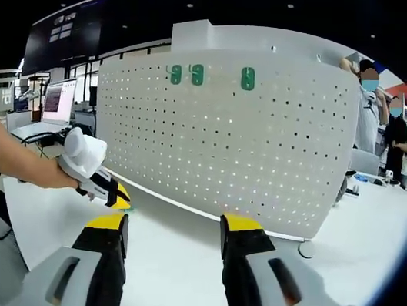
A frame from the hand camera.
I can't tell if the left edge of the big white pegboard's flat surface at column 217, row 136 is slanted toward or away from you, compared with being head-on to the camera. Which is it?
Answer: away from me
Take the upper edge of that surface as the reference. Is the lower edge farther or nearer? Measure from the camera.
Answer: farther
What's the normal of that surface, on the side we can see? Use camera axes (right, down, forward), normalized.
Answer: [-0.36, 0.24, -0.90]
